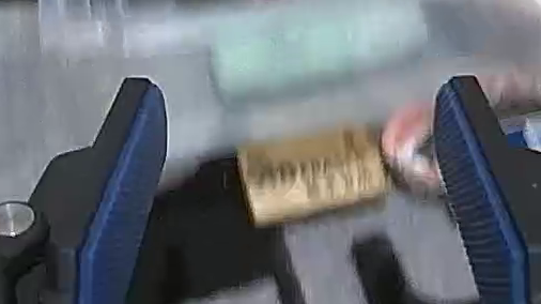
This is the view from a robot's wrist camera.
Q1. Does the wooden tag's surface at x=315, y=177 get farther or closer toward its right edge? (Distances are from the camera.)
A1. Farther.

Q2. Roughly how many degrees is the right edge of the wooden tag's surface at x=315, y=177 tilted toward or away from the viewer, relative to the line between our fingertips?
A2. 7° away.

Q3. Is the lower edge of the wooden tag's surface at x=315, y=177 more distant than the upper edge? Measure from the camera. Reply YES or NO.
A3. NO

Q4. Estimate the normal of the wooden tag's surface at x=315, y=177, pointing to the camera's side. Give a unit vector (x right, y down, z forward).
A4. [0.10, -0.42, -0.90]

